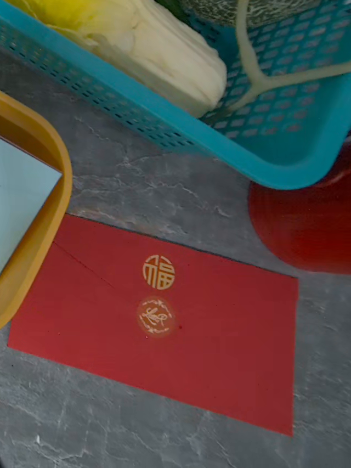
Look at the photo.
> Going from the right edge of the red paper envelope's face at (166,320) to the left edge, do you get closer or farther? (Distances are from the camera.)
closer
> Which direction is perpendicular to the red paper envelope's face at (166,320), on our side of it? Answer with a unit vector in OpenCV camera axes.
[0.51, -0.01, -0.86]
